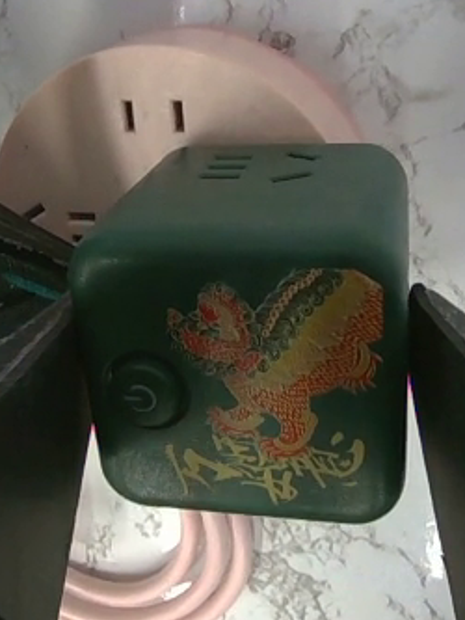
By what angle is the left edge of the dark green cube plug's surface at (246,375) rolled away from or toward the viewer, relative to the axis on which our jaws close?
Away by 10°.

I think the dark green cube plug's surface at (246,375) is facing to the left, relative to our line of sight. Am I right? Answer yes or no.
Yes.

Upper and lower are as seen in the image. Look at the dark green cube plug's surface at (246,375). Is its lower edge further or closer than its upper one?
Further.

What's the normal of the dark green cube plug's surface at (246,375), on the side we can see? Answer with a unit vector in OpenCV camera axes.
x=-0.20, y=0.47, z=-0.86

